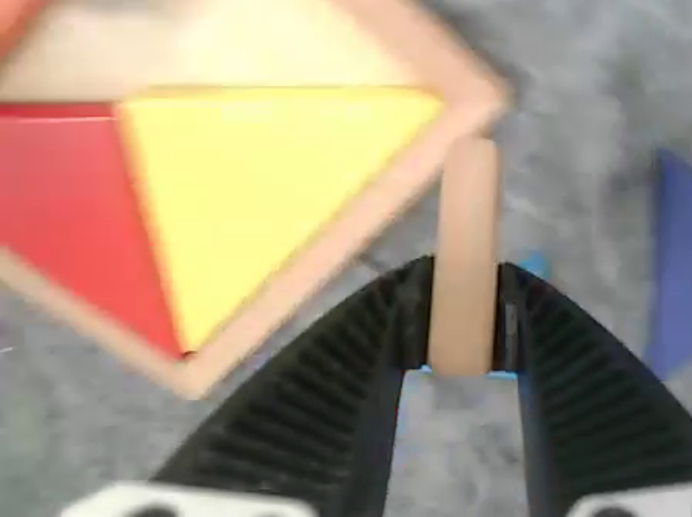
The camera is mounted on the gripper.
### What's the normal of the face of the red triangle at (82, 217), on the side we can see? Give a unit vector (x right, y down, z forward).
[-0.19, 0.51, -0.84]

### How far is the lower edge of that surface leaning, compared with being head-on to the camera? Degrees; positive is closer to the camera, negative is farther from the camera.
-31

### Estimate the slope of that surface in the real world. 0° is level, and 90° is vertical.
1°

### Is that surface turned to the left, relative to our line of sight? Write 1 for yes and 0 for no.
1

